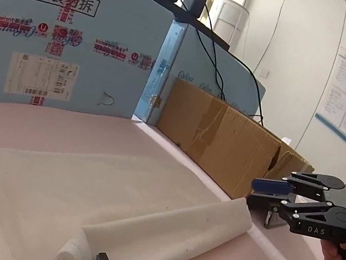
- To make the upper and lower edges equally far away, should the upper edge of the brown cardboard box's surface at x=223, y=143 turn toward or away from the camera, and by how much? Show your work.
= Normal (right, down, forward): [-0.72, -0.15, -0.67]
Result: turn it toward the camera by 10 degrees
